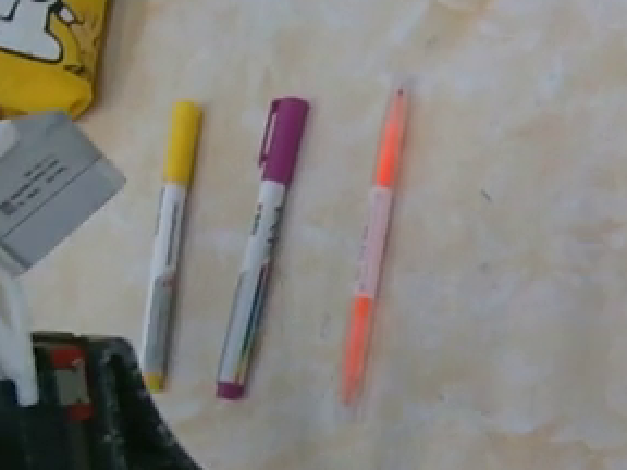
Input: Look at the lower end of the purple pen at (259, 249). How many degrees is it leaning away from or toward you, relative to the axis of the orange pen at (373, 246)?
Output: 1 degree away
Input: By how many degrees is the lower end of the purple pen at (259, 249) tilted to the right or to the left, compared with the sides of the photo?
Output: 12 degrees left
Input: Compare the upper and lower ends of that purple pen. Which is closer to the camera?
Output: Lower
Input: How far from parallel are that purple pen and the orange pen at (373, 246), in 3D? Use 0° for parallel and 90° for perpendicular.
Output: 2 degrees
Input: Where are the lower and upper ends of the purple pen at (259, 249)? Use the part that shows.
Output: (227, 399) and (292, 96)
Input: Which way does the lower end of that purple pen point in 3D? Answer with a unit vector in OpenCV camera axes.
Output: x=-0.21, y=0.95, z=-0.23
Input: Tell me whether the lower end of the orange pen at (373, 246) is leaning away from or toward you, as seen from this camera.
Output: Toward
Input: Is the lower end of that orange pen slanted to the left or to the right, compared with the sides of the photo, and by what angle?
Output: 9 degrees left
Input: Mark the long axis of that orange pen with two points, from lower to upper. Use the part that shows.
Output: (348, 404) and (401, 83)
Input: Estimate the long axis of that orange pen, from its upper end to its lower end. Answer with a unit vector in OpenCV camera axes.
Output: x=-0.18, y=0.95, z=-0.25
